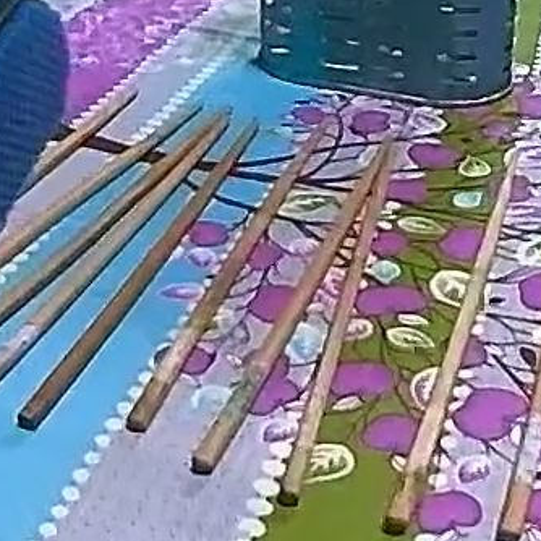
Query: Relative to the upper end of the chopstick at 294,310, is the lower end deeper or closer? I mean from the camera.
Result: closer
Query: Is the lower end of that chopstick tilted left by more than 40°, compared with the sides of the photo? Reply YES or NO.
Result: NO
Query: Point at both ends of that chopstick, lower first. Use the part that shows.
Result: 195,473 and 390,142
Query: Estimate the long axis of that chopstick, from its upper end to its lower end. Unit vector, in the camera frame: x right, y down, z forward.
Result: [-0.35, 0.54, -0.76]
